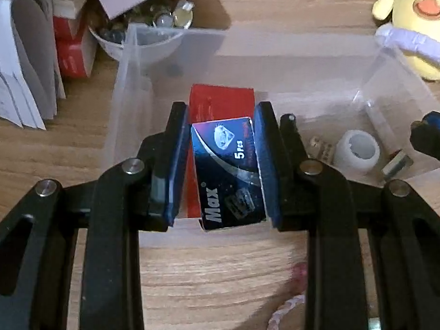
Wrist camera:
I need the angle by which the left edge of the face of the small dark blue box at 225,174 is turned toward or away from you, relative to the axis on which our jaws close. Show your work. Normal (right, down, forward): (0.05, -0.16, -0.99)
Line between the fingertips: (1.00, 0.00, 0.00)
Result: 2° toward me
